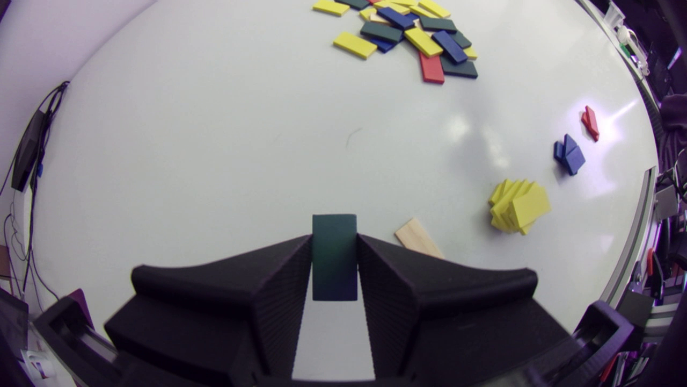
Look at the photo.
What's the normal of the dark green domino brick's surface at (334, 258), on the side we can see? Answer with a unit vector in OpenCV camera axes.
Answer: (0.03, -0.12, -0.99)
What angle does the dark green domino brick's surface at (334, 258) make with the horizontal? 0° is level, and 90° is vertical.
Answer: 7 degrees
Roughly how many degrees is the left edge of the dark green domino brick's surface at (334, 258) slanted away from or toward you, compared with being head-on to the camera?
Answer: 0 degrees
